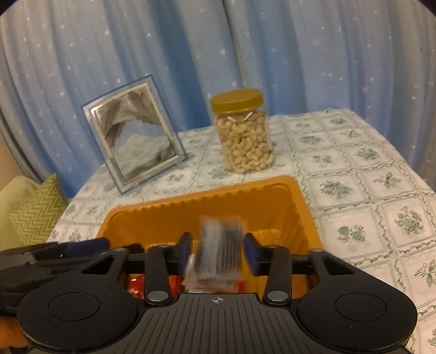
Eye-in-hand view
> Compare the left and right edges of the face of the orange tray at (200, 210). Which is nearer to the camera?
The right edge
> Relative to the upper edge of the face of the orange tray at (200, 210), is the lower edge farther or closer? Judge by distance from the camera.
Farther
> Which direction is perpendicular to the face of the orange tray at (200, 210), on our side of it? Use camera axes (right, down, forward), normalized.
[-0.09, 0.36, -0.93]
